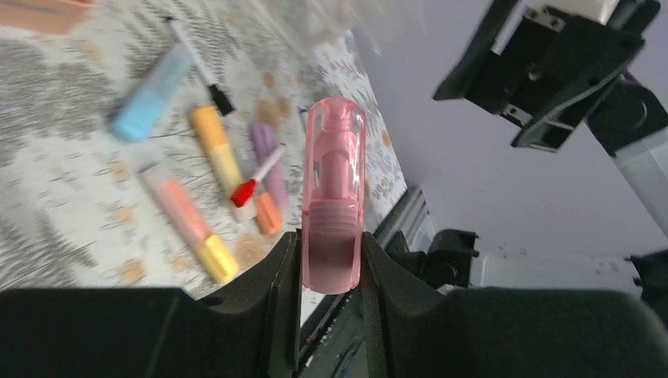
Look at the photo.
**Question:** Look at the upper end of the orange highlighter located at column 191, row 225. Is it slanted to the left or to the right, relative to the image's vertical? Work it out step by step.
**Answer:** Ends: upper column 150, row 167; lower column 231, row 279
Result: left

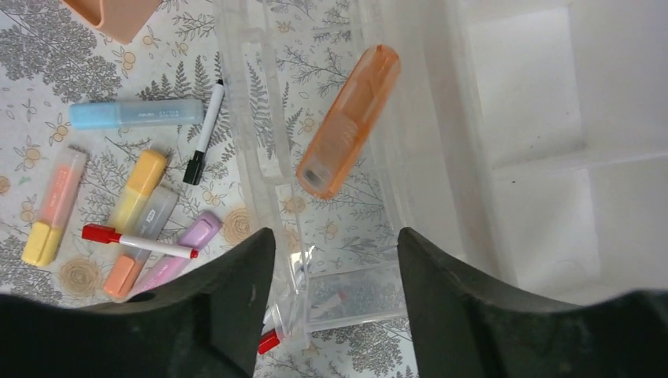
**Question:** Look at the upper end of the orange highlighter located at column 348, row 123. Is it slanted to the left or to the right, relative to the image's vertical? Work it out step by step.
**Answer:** Ends: upper column 391, row 48; lower column 310, row 193
Result: right

